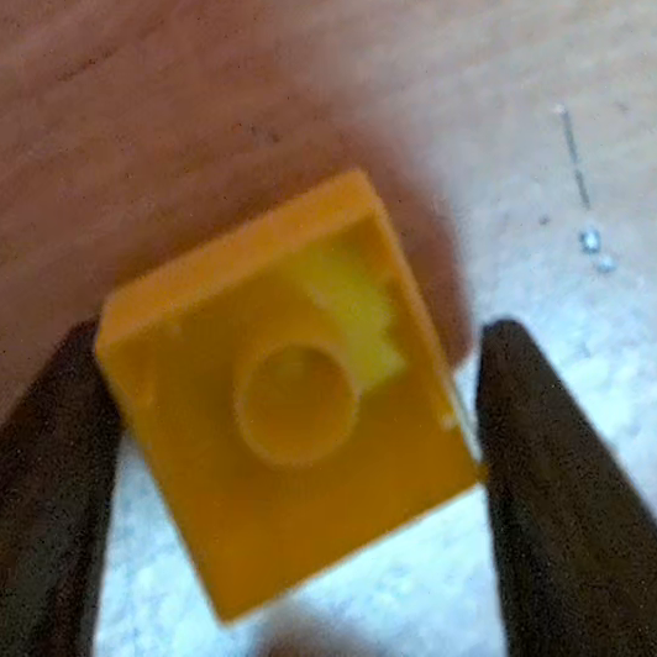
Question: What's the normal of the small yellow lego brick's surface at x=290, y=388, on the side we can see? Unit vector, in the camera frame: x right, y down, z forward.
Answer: (0.14, 0.45, -0.88)

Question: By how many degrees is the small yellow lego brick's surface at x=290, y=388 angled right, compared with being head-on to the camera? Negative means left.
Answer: 7

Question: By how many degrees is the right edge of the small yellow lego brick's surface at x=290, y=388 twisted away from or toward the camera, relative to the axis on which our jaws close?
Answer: 5° away from the camera

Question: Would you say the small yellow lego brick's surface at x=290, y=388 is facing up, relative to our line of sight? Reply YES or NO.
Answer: NO

